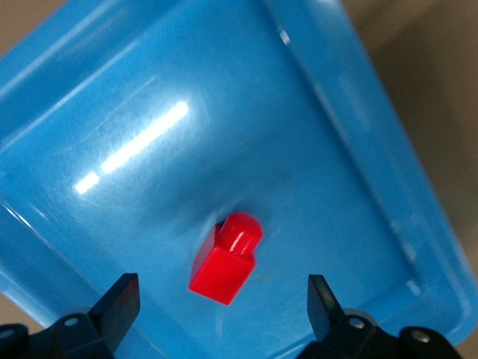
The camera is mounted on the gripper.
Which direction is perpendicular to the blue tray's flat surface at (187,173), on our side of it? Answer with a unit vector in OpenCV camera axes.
(0.05, 0.30, -0.95)

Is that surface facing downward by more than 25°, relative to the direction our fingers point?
No

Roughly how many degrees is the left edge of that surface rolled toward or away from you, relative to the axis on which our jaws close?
Toward by 3°

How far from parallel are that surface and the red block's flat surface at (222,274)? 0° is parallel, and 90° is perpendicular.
1°

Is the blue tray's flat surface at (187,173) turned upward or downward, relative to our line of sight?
Down

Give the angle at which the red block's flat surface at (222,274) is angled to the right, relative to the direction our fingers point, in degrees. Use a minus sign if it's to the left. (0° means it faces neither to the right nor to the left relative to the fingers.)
4

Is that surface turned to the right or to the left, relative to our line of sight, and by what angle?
Right by 1°

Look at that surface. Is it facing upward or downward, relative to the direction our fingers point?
Down

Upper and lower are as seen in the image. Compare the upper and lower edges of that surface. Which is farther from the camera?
Lower

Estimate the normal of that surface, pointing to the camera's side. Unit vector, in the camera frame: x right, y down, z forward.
(0.06, 0.29, -0.96)

